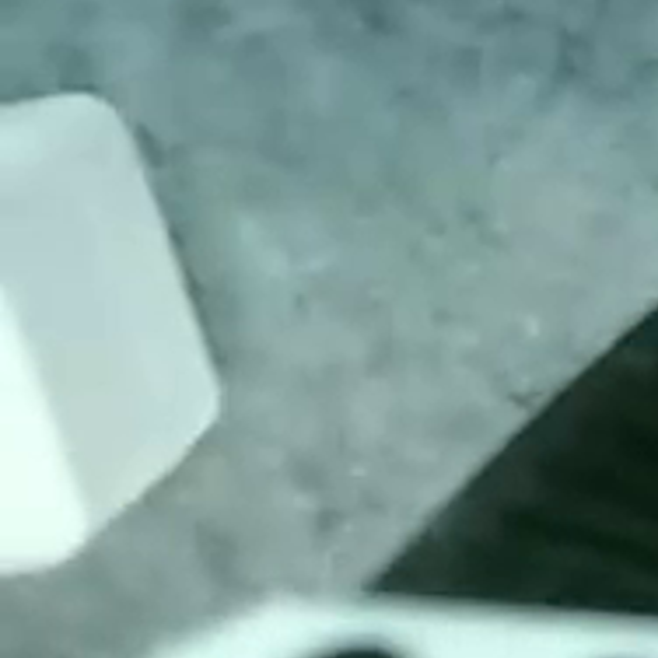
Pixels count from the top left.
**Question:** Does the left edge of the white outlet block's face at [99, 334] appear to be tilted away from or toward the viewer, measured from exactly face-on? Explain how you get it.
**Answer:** Normal (right, down, forward): [0.86, -0.08, -0.51]
Result: toward

